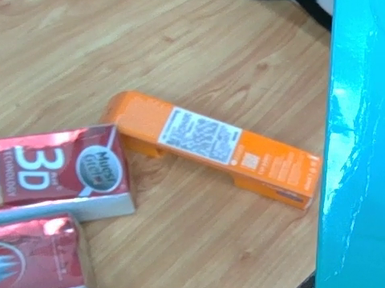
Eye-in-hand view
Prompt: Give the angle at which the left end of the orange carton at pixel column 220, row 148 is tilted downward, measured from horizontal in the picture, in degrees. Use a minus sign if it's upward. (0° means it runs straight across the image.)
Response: -20

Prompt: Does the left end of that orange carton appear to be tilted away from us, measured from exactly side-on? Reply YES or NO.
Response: YES

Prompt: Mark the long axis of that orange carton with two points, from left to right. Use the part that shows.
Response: column 108, row 106 and column 318, row 184

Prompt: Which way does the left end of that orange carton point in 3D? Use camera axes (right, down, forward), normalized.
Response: x=-0.91, y=-0.34, z=0.21

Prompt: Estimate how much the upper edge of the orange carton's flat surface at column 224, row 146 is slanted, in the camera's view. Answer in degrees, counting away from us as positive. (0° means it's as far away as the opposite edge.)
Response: 25

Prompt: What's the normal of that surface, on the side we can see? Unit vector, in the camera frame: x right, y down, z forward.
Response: x=-0.05, y=-0.43, z=-0.90

